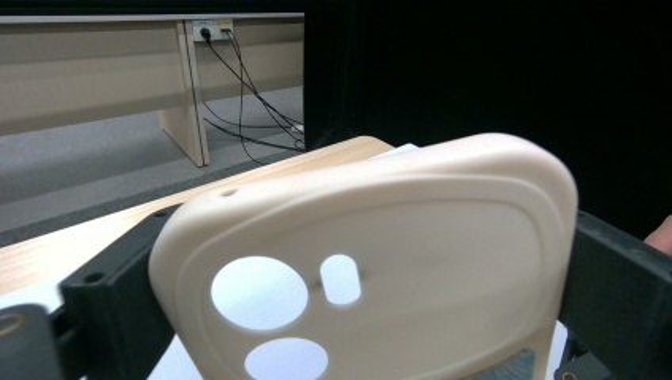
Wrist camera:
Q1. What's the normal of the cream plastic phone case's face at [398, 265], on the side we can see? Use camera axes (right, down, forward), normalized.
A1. (0.09, 0.38, -0.92)

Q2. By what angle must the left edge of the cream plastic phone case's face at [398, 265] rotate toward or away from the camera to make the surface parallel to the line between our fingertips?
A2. Turn it away from the camera by 5 deg

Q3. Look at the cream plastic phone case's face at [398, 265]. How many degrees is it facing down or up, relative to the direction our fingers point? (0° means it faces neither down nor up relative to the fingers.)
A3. Down by 5 deg

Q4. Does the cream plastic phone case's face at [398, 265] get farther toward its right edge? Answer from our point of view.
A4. Yep

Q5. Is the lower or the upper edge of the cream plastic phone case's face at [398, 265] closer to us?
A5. Upper

